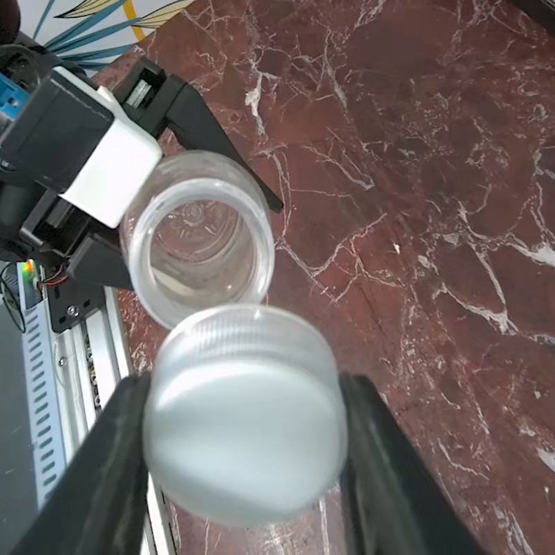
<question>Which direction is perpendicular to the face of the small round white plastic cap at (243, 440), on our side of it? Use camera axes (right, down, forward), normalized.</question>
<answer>[0.01, 0.39, -0.92]</answer>
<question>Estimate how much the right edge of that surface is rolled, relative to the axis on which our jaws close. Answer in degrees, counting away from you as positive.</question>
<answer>-2</answer>
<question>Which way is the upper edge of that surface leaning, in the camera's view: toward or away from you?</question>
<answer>toward me</answer>
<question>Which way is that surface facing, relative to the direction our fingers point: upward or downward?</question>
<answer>upward</answer>
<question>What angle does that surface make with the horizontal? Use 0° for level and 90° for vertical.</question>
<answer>42 degrees</answer>
